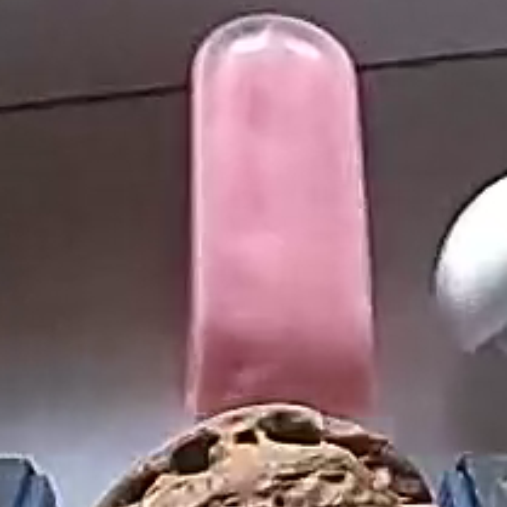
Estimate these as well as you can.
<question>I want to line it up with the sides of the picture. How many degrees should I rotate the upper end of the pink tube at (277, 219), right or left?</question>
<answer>turn it right by 2 deg</answer>
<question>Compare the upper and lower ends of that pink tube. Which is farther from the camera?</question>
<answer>the upper end</answer>
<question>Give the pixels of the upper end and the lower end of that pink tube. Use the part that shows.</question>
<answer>(268, 14) and (286, 424)</answer>
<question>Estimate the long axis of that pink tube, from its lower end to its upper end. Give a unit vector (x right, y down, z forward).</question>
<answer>x=-0.03, y=-0.90, z=0.44</answer>
